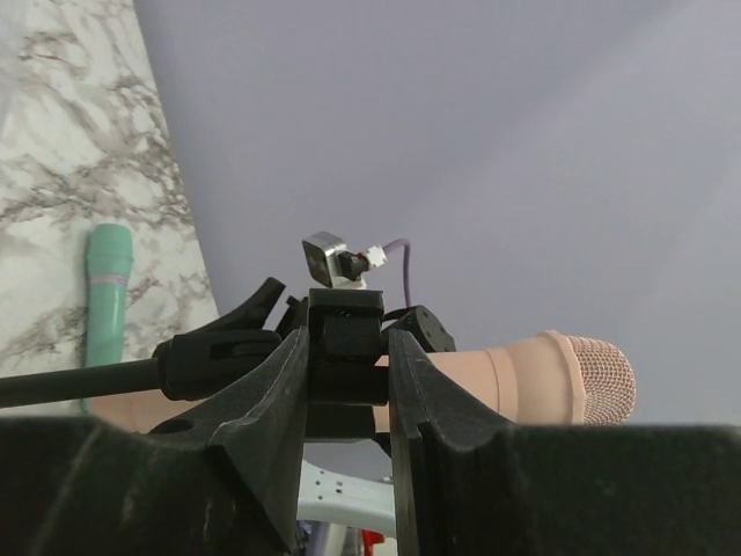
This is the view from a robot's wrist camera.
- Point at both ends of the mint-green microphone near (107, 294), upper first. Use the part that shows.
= (109, 223) and (105, 365)
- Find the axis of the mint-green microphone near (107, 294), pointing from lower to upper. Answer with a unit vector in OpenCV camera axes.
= (-0.07, -0.98, 0.19)
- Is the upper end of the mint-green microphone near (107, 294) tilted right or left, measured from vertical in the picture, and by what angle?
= 2° right
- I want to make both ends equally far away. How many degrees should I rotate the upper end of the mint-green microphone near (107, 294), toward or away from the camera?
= Turn it 10° toward the camera
